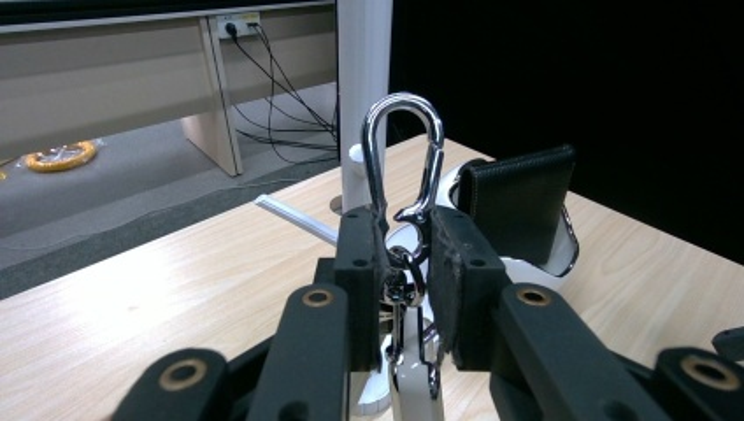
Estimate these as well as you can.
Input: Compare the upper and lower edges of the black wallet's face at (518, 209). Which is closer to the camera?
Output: The upper edge.
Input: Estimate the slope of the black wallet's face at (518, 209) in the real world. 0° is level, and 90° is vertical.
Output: 83 deg.
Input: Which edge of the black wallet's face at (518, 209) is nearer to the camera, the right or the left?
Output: The left edge.
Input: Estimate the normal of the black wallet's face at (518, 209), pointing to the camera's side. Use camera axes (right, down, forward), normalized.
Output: x=0.38, y=0.44, z=-0.82
